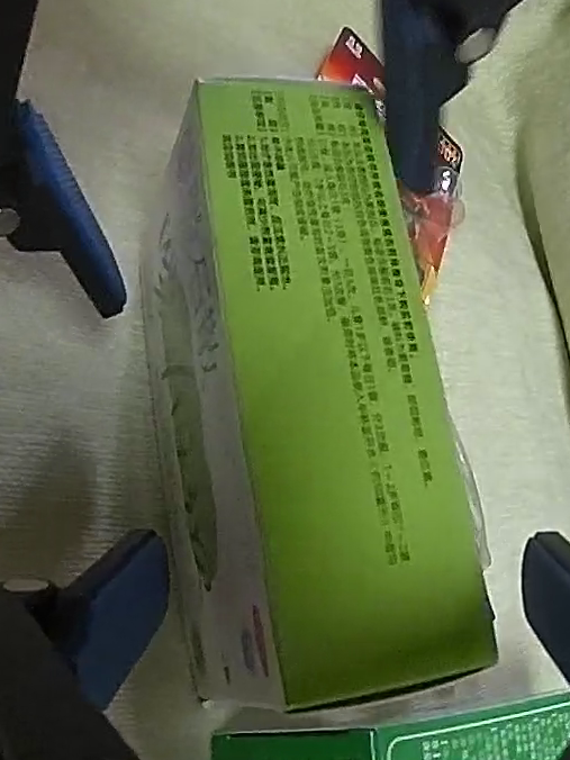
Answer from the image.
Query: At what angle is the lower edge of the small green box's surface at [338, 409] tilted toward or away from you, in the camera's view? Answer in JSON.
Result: {"direction": "toward", "degrees": 16}
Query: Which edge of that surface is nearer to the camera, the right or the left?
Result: The left edge.
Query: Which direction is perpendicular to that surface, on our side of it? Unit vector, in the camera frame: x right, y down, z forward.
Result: (0.19, -0.31, -0.93)
